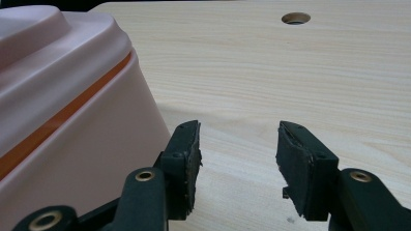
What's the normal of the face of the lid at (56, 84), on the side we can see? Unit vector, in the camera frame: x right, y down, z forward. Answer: x=0.73, y=-0.09, z=-0.68
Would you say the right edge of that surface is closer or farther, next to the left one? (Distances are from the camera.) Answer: farther
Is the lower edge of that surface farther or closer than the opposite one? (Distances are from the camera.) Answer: closer
